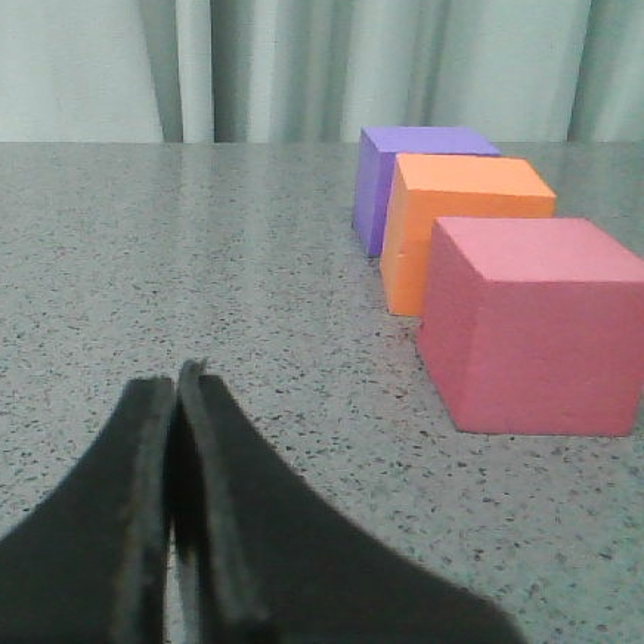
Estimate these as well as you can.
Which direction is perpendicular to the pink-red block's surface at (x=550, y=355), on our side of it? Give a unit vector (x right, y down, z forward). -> x=0.10, y=0.47, z=-0.88
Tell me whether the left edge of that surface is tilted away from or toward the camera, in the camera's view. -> Toward the camera.
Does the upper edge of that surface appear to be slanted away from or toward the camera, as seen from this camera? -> Toward the camera.
